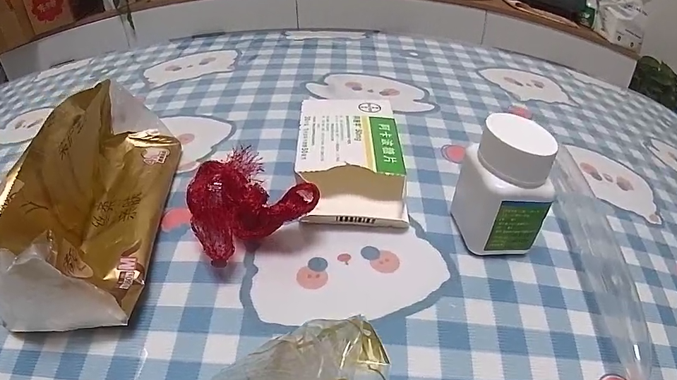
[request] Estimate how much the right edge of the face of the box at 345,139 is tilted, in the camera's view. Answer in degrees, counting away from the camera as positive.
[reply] 2
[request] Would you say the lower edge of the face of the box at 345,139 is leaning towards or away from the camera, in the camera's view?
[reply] Towards.
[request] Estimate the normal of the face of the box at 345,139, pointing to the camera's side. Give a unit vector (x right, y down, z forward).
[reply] x=0.01, y=-0.79, z=-0.62
